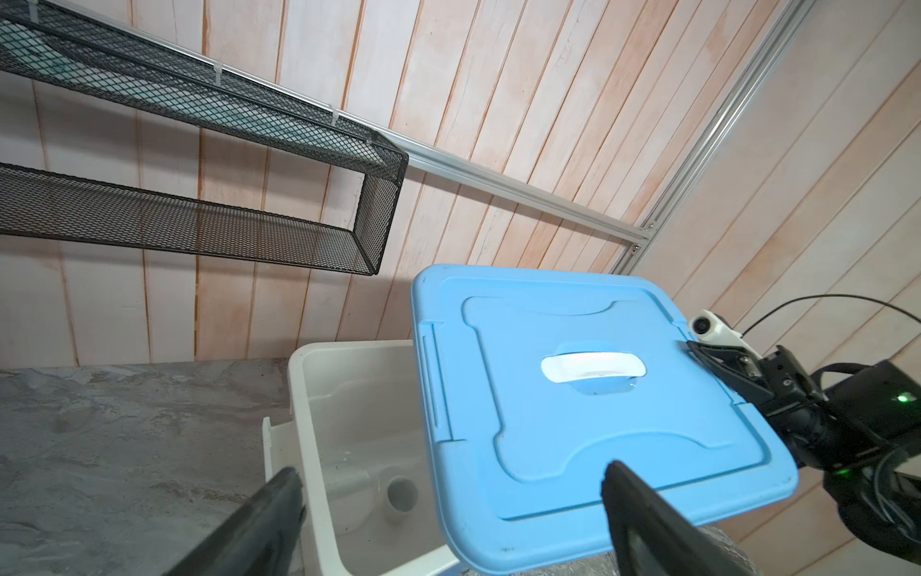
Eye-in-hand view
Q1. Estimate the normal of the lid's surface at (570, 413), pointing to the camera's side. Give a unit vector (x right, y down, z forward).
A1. (0.27, -0.69, -0.68)

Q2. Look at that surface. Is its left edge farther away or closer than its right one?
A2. closer

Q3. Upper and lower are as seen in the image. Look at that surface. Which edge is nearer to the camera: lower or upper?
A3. the lower edge

